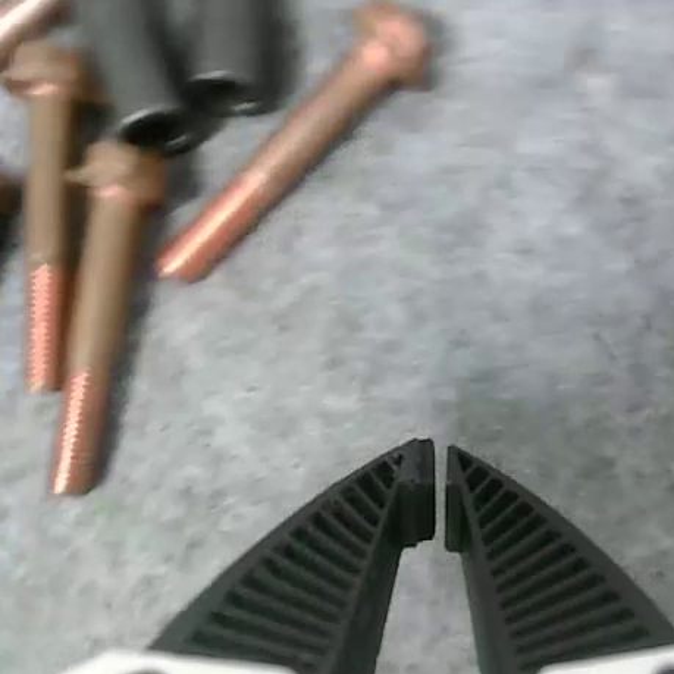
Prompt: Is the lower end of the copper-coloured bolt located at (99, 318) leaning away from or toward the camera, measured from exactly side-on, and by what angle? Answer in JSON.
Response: {"direction": "away", "degrees": 5}

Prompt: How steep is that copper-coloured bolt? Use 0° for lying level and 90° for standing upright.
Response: 7 degrees

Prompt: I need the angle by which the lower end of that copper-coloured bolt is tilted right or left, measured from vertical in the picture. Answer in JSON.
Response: {"direction": "left", "degrees": 9}

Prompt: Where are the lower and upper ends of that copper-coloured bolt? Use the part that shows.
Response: (70, 494) and (128, 145)

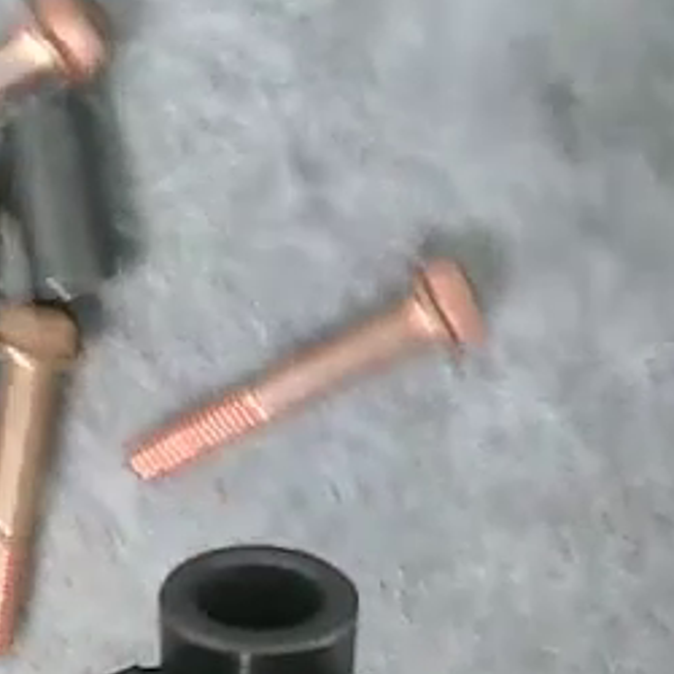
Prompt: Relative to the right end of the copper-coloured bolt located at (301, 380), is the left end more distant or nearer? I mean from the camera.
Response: More distant

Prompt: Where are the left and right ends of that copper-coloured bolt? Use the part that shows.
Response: (132, 467) and (473, 290)

